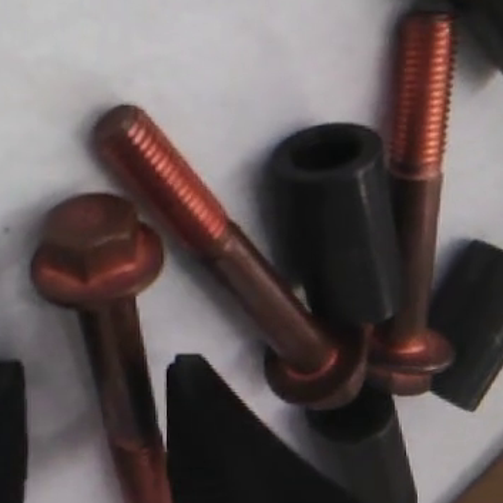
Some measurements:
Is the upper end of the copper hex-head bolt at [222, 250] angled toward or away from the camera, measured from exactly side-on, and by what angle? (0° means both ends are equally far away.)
43° toward

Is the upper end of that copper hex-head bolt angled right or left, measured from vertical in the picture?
left

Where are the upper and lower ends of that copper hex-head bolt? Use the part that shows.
[110, 111] and [346, 403]

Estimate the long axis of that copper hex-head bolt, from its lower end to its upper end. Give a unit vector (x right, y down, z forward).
x=-0.45, y=-0.60, z=-0.66

